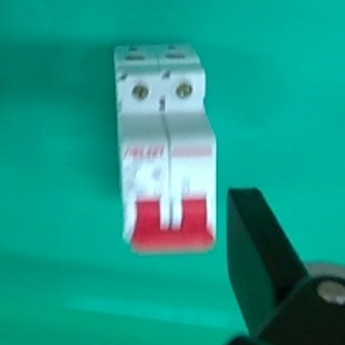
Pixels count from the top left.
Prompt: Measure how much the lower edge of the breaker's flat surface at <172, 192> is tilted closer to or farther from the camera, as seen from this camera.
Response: 26° farther from the camera

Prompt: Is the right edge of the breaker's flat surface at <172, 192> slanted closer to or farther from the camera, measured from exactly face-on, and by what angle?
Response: 6° farther from the camera

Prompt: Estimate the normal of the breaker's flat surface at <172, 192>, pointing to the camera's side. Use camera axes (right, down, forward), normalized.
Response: [0.10, 0.41, -0.91]

